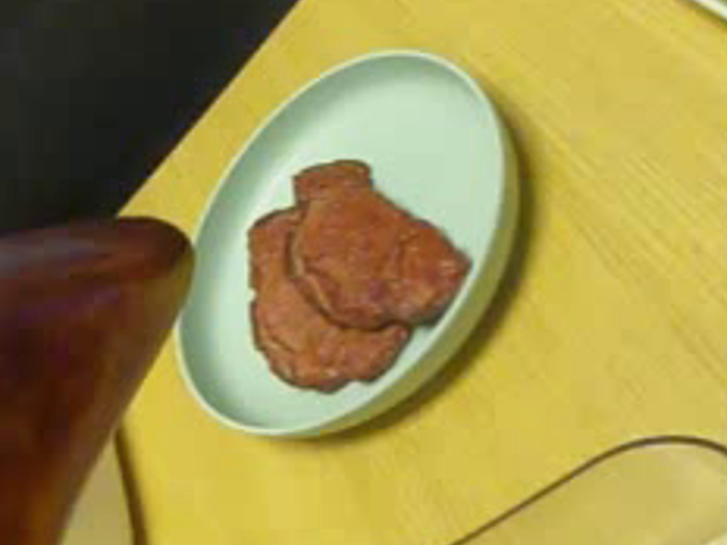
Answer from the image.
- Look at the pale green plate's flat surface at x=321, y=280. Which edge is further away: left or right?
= the left edge
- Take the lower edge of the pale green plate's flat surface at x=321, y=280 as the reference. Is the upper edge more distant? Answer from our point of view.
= yep
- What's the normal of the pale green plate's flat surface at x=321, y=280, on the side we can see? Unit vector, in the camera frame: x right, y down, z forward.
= [-0.65, -0.32, -0.69]
